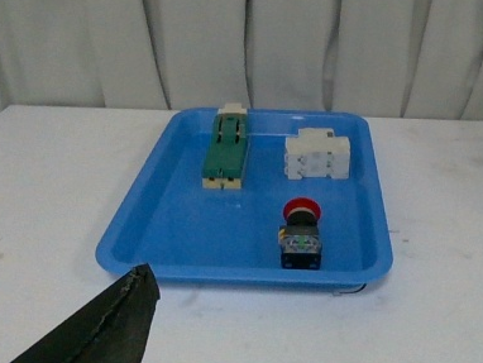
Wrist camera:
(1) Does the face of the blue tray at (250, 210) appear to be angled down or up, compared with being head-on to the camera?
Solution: up
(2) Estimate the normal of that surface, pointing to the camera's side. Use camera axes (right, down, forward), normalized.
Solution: x=-0.04, y=-0.84, z=-0.55
